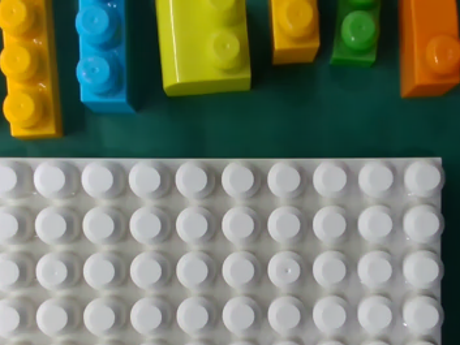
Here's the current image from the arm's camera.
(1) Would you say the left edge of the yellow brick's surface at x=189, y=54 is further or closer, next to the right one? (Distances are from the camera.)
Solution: Further
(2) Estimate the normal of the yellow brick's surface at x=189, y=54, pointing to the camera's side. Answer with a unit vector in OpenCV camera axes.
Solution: x=-0.20, y=-0.07, z=-0.98
